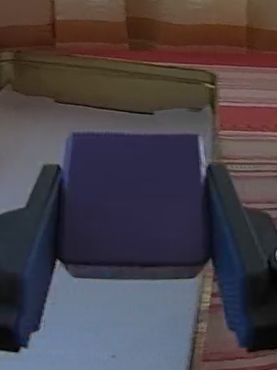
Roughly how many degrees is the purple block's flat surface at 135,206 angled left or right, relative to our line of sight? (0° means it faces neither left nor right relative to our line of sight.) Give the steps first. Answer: Normal (right, down, forward): x=0.01, y=-0.41, z=-0.91
Result: 0°
